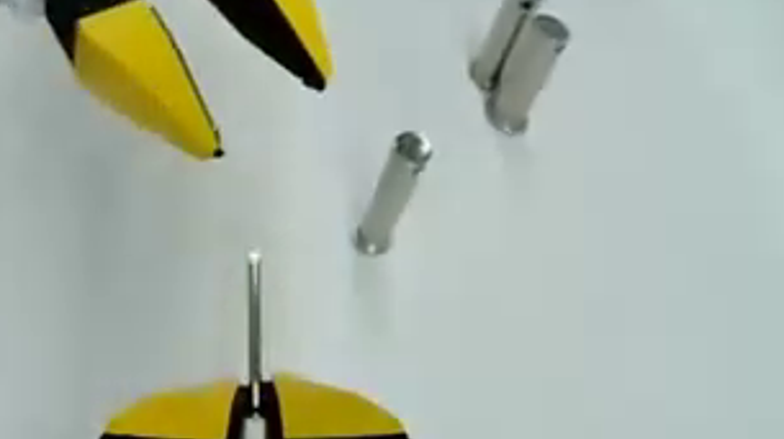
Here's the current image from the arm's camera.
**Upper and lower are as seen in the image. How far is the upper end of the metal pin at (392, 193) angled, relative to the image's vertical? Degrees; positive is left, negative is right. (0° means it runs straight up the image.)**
-23

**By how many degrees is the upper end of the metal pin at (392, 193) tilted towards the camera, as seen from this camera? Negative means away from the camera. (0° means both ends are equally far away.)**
53

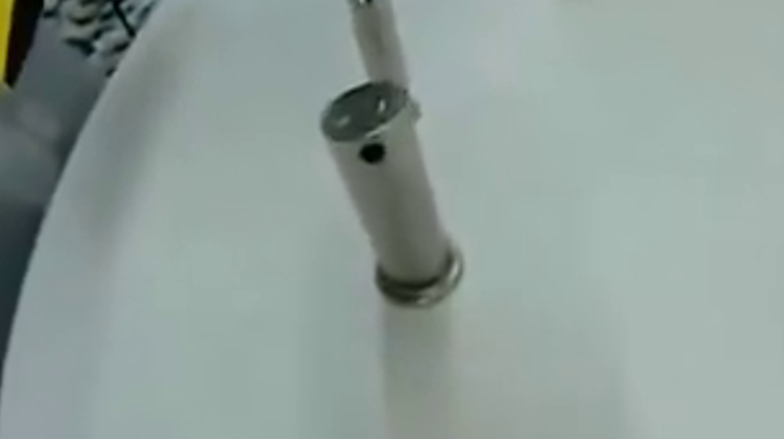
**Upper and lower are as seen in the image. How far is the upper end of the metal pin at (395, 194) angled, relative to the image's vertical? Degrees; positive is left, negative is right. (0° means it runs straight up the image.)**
18

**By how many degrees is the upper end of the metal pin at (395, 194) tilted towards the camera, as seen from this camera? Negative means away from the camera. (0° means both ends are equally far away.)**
49

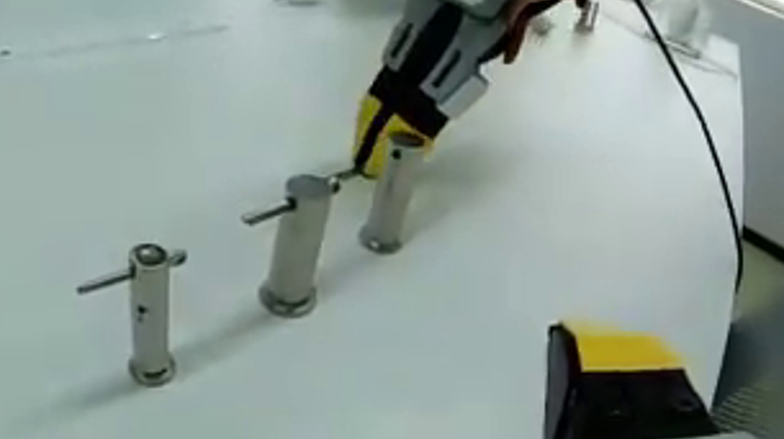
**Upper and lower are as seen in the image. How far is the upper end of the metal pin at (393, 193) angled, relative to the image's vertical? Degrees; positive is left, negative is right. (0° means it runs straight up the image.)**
-15

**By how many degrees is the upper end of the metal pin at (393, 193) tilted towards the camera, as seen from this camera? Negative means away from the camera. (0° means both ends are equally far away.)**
29

